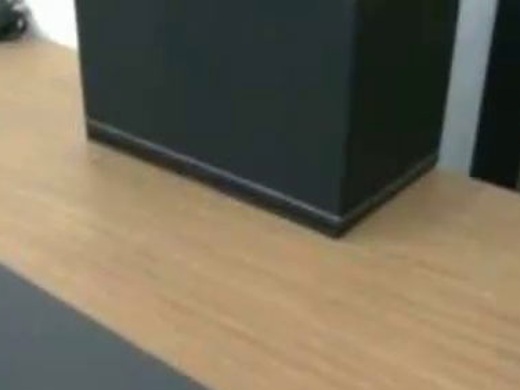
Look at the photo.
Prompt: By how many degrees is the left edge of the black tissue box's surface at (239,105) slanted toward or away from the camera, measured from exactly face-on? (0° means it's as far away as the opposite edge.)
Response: 39° away

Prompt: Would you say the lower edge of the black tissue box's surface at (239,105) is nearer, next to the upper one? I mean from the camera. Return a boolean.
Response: false

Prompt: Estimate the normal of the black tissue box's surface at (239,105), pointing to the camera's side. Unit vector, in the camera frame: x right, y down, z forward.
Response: x=-0.60, y=0.20, z=-0.77

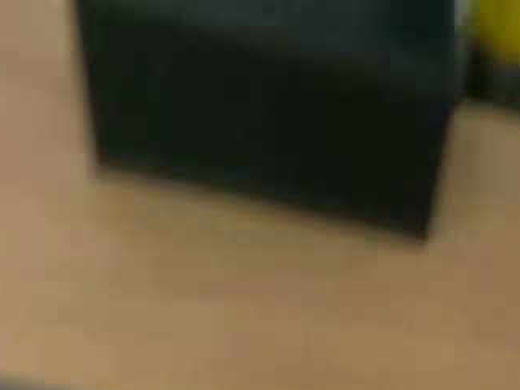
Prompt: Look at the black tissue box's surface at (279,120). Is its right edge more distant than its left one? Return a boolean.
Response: false

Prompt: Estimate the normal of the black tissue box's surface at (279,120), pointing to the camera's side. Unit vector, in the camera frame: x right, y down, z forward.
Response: x=-0.17, y=0.66, z=-0.73

